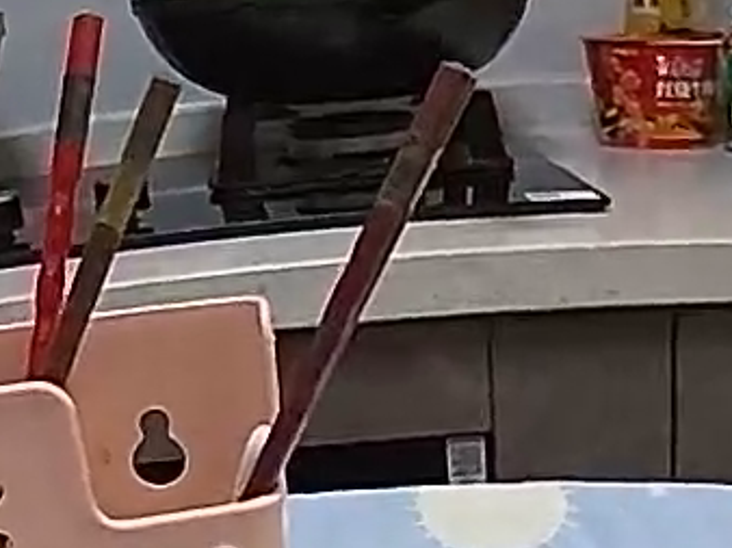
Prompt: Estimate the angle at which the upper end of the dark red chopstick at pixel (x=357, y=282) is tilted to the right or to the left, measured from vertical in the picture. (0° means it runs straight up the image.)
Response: to the right by 26°

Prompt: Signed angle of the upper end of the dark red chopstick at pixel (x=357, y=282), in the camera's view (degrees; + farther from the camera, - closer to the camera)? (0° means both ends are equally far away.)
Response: -7

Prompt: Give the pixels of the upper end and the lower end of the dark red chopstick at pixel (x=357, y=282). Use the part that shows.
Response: (x=462, y=65) and (x=254, y=501)

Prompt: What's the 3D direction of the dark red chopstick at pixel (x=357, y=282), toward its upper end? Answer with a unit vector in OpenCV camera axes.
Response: [0.42, -0.90, -0.11]

